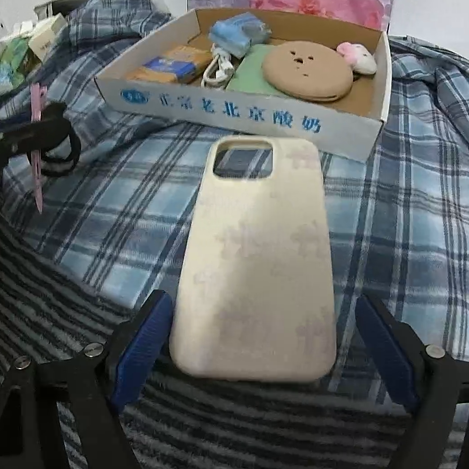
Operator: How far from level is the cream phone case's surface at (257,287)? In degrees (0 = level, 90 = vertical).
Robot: 7 deg
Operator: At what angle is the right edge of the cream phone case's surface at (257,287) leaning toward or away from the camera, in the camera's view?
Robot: toward by 4 deg
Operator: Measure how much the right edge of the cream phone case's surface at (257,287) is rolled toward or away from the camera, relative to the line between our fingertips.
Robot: toward by 3 deg
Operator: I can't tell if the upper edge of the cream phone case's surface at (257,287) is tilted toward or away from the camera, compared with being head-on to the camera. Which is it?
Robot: away
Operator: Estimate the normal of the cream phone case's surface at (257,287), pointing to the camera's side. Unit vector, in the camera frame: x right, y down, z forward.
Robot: (-0.12, -0.59, -0.80)
